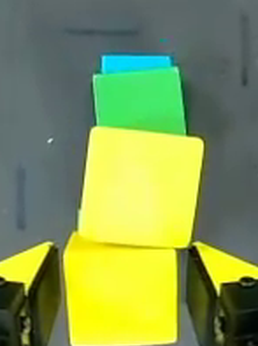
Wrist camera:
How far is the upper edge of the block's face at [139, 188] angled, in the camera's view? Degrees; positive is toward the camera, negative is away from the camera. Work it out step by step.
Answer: Normal (right, down, forward): (0.05, 0.10, -0.99)
Result: 8
